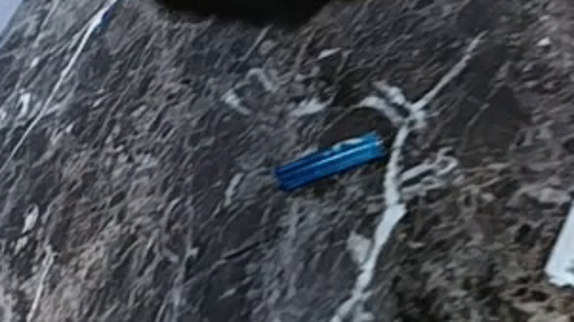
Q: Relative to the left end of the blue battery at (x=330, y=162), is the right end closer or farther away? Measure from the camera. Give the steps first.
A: Ends: right (x=382, y=143); left (x=277, y=182)
Axis, left to right (right, down, forward): (0.89, -0.34, -0.31)
Result: closer
